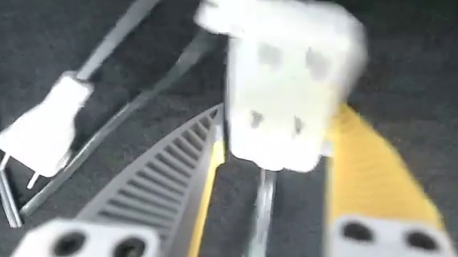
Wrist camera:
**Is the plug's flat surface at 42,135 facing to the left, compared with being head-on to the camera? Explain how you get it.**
Normal (right, down, forward): [-0.17, 0.42, -0.89]
Result: yes

